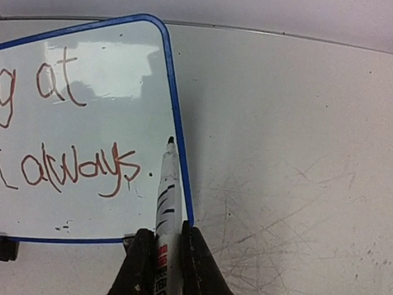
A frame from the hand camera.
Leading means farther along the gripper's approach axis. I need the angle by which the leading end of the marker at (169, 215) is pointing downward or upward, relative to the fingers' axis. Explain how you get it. Ends: upper (171, 136); lower (166, 294)
Axis, lower to upper (right, down, forward): x=-0.07, y=-0.51, z=0.86
Fingers: x=-0.09, y=-0.59, z=0.80
Result: Down by 6°
